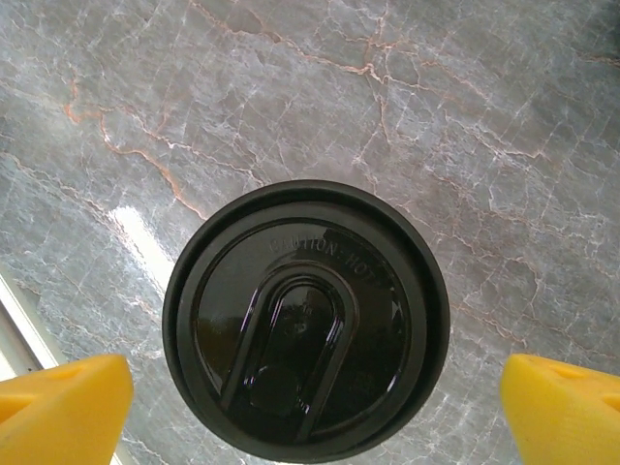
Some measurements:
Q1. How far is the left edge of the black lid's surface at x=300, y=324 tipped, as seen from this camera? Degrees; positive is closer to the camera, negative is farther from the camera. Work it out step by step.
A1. Normal (right, down, forward): (-0.07, -0.07, -1.00)
Result: -5

